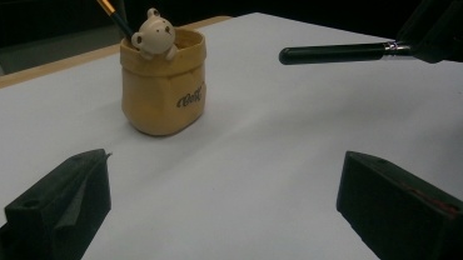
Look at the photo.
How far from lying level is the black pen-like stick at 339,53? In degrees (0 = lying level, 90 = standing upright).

1 degree

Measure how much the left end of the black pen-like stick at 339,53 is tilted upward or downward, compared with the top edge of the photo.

downward by 4 degrees

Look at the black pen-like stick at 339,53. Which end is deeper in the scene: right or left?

the right end

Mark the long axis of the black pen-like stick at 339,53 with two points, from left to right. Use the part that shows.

279,57 and 411,48

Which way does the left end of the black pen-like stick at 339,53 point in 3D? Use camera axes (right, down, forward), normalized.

x=-0.97, y=0.09, z=-0.22

